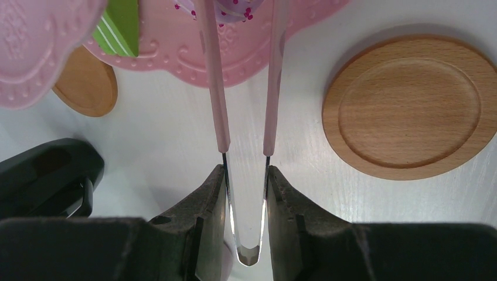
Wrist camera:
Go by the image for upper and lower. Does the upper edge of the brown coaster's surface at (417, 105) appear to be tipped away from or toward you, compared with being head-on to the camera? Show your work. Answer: Normal (right, down, forward): x=-0.37, y=0.51, z=-0.78
Result: toward
